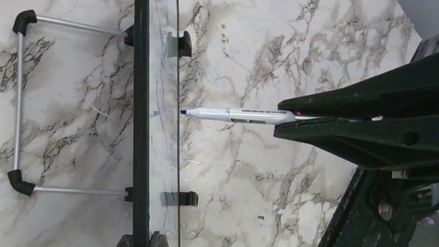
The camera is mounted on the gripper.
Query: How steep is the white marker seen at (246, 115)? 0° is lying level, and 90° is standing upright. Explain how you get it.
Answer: Ends: left (180, 112); right (317, 119)
Axis, right to left (right, down, forward): [-0.99, -0.07, -0.08]
Up: [0.58, -0.30, -0.76]
Result: 30 degrees
